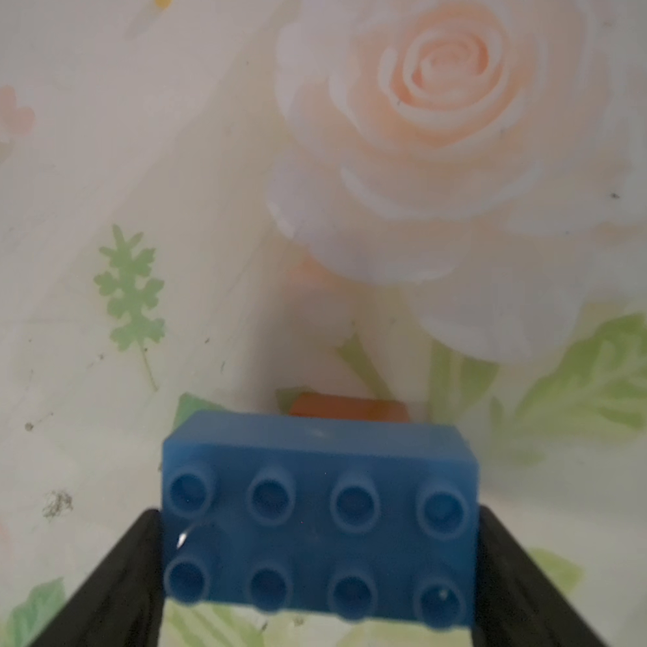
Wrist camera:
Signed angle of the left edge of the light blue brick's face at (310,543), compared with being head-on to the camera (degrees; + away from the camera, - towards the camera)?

5

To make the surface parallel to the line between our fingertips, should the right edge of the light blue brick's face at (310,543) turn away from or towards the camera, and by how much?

Turn it away from the camera by 4 degrees

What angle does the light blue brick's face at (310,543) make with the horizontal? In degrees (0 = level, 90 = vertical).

5 degrees

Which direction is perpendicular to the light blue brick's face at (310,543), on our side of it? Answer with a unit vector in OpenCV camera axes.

x=-0.05, y=0.05, z=-1.00

